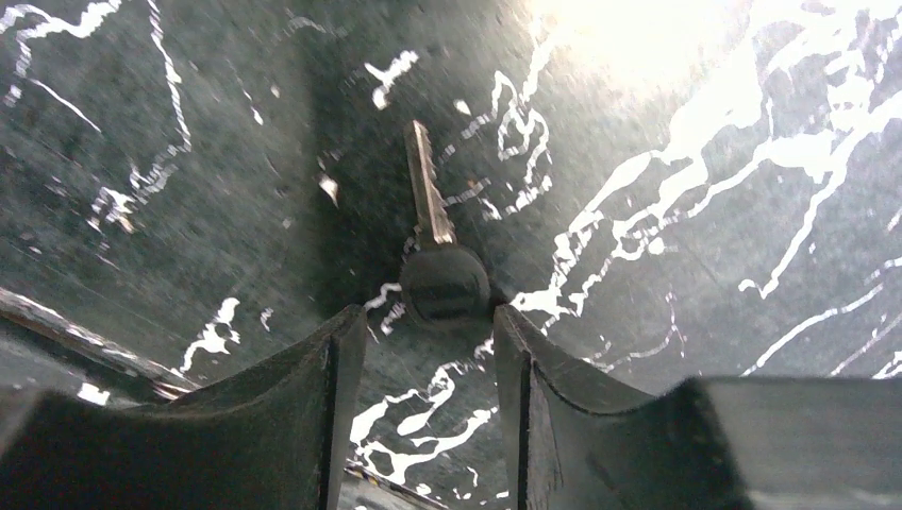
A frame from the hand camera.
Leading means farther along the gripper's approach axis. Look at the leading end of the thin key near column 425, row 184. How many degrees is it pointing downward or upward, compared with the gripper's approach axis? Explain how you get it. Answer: Ends: upper column 413, row 120; lower column 436, row 246
Axis, lower to upper (right, down, forward): [-0.15, -0.86, -0.49]
Fingers: [-0.01, -0.76, 0.65]
Result: 70 deg upward
